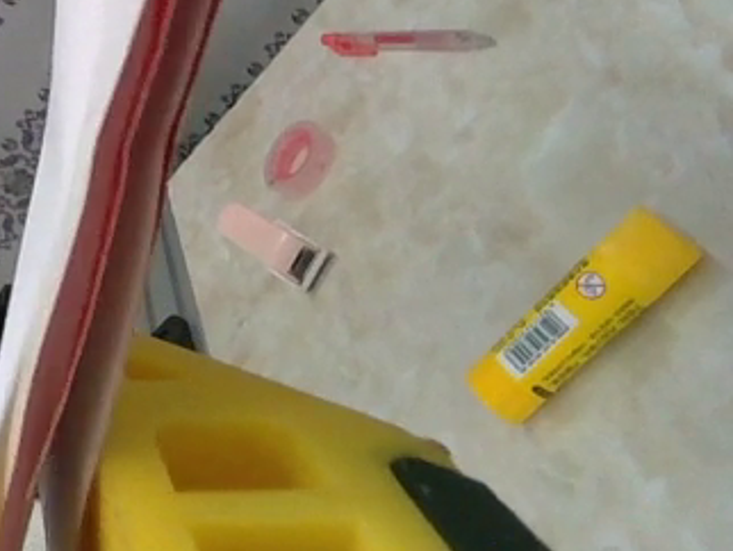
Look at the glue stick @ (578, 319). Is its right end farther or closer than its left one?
Closer.
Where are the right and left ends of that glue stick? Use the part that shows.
(675, 230) and (485, 403)
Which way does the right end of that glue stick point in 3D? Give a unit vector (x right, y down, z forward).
x=0.67, y=-0.70, z=-0.25
